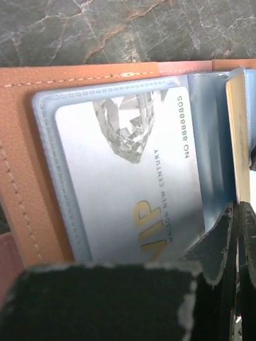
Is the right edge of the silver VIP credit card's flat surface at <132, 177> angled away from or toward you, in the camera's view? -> away
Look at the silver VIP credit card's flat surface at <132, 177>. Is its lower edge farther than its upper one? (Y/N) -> Y
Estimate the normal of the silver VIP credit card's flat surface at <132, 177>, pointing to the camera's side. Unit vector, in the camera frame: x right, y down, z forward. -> [0.50, 0.21, -0.84]
